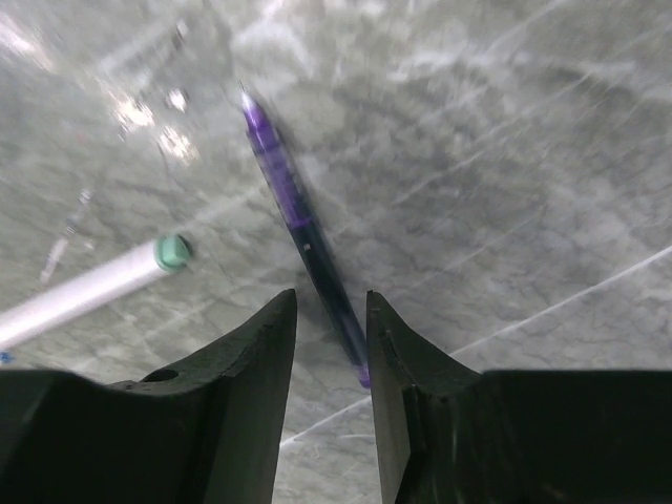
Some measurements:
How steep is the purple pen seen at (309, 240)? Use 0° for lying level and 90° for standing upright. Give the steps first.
Ends: lower (373, 385); upper (243, 89)
Axis, upper to lower (right, down, forward): [0.35, 0.85, 0.39]
Up: [0.05, 0.41, -0.91]
Result: 0 deg
